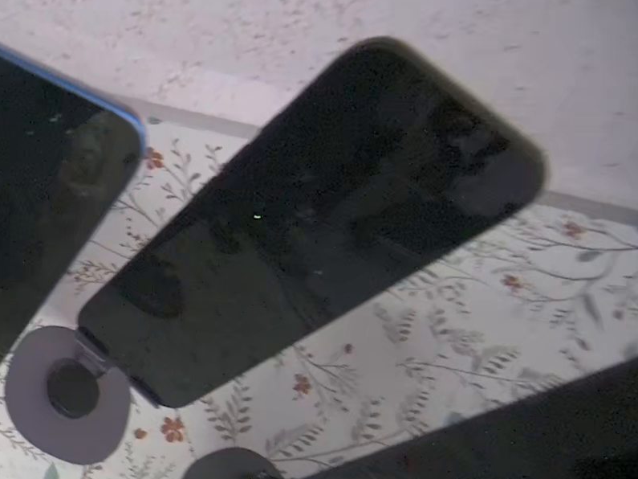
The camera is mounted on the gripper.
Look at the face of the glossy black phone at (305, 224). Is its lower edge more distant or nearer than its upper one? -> More distant
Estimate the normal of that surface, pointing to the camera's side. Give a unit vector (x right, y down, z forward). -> x=-0.09, y=0.40, z=-0.91
